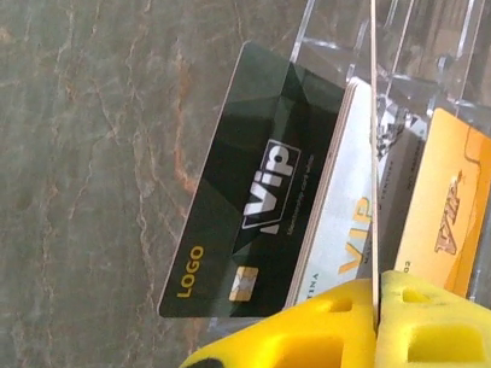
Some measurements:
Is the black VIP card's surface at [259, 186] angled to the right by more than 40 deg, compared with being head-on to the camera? nope
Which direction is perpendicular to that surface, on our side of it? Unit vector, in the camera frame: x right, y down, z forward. x=0.45, y=0.19, z=-0.87
